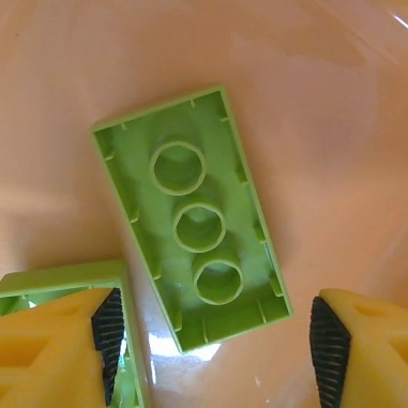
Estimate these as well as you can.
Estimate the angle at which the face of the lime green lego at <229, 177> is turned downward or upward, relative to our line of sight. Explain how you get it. Normal (right, down, forward): [0.08, 0.37, -0.92]
Result: downward by 18°
